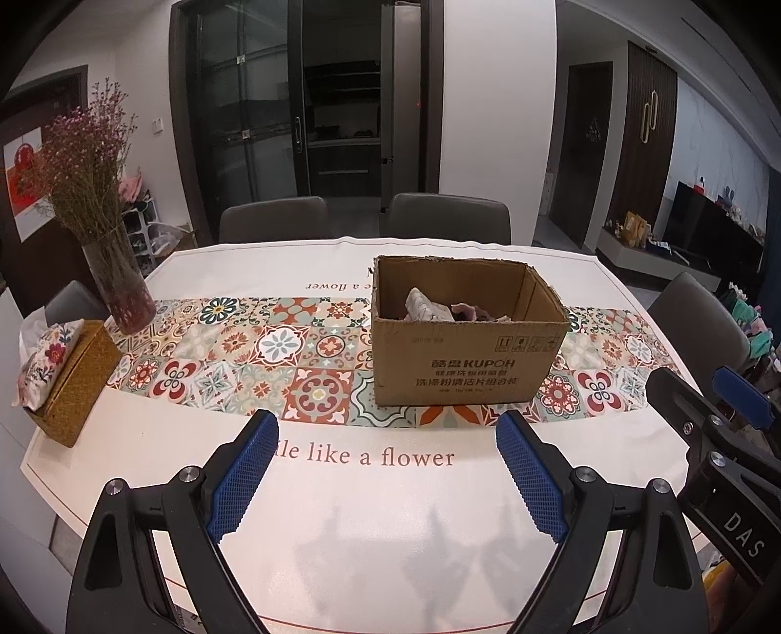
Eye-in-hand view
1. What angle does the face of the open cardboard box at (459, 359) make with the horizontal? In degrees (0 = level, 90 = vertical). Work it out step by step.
Normal (right, down, forward): x=-0.01, y=0.62, z=-0.78
Up: x=0.00, y=-0.78, z=-0.62
Result: 90°
